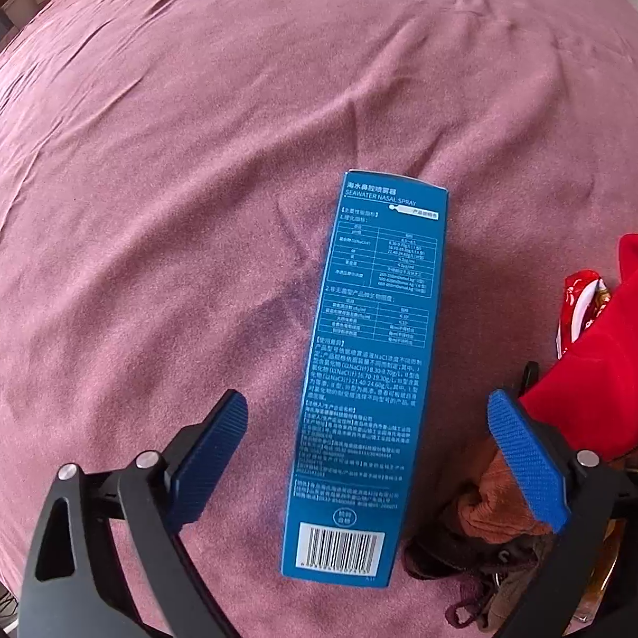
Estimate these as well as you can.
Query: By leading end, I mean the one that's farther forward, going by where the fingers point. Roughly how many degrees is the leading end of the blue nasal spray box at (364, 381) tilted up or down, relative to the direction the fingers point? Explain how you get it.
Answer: Ends: upper (395, 175); lower (331, 584)
Axis, lower to upper (right, down, forward): x=0.18, y=-0.97, z=0.14
Fingers: x=0.13, y=-0.31, z=0.94
Result: up by 63 deg
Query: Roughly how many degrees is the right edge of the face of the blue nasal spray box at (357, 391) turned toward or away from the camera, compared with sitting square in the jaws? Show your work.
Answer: Normal (right, down, forward): x=-0.06, y=-0.15, z=-0.99
Line between the fingertips: x=0.99, y=0.01, z=-0.14
Result: away from the camera by 4 deg
